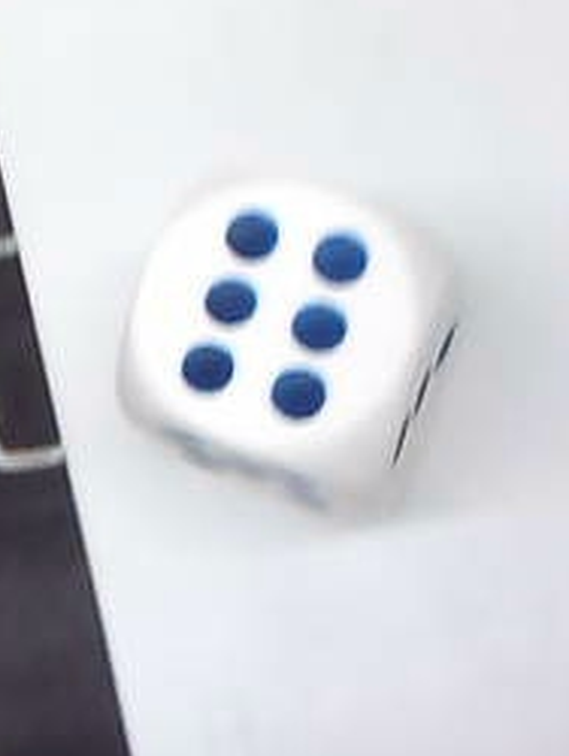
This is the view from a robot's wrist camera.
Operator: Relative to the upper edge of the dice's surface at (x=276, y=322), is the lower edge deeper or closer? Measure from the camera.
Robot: closer
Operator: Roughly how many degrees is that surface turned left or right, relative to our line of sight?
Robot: left by 7 degrees
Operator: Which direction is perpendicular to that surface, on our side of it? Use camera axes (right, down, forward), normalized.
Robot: [-0.11, -0.24, -0.97]
